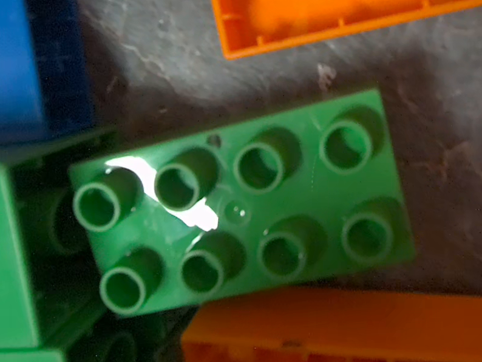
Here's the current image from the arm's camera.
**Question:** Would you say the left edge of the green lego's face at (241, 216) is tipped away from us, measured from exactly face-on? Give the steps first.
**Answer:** Normal (right, down, forward): [-0.31, 0.29, -0.90]
Result: yes

